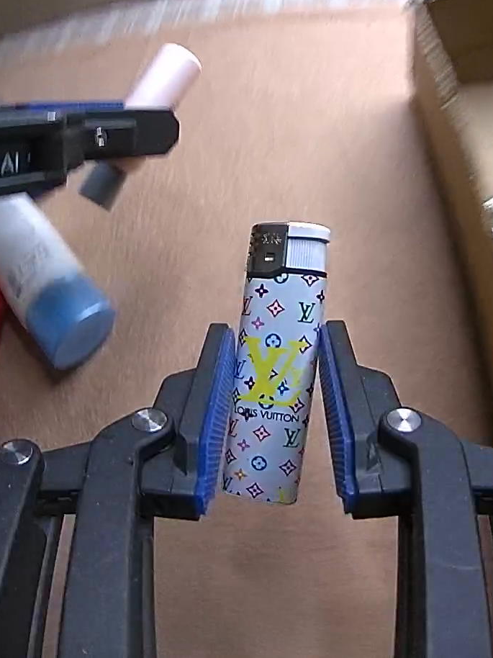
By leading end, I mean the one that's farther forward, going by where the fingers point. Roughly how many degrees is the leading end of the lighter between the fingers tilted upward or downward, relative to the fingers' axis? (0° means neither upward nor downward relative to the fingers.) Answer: up by 53 deg
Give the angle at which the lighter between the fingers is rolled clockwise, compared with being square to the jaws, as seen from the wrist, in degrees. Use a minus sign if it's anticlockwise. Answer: 8
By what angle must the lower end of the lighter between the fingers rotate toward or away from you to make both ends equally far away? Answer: turn it away from me by 4 deg
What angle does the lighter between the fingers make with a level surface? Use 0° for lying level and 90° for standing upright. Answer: 2 deg
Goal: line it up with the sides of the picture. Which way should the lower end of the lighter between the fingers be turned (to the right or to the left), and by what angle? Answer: turn it right by 7 deg
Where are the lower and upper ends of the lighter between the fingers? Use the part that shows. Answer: <259, 501> and <292, 221>
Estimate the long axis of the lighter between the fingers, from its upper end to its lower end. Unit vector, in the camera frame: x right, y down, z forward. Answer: x=-0.13, y=0.98, z=-0.13
